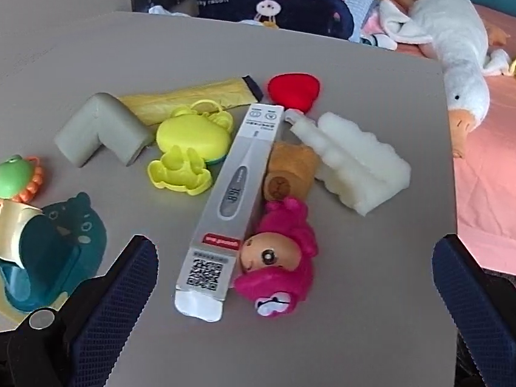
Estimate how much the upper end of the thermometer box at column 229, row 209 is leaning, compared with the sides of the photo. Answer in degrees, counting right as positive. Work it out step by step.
Ends: upper column 266, row 101; lower column 195, row 318
Result: 18

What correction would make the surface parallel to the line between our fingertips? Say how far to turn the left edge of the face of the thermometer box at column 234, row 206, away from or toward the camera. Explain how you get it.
Normal (right, down, forward): x=0.01, y=-0.68, z=-0.74
Line between the fingertips: x=1.00, y=0.01, z=-0.09
Result: Turn it 4 degrees away from the camera

